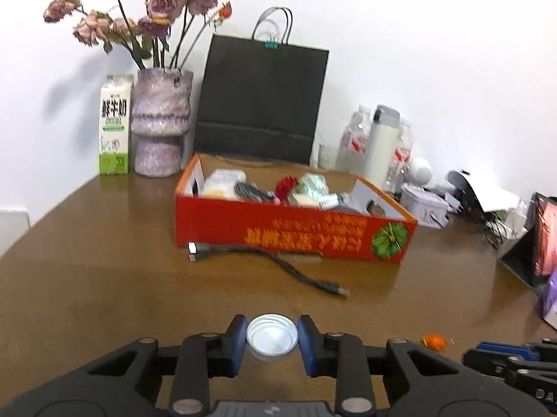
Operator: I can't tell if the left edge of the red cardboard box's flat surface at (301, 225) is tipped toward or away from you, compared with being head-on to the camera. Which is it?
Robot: toward me
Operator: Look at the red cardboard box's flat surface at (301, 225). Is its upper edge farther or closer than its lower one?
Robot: closer
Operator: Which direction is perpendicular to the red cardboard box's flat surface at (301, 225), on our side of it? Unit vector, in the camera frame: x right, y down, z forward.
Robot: [0.14, 0.41, -0.90]
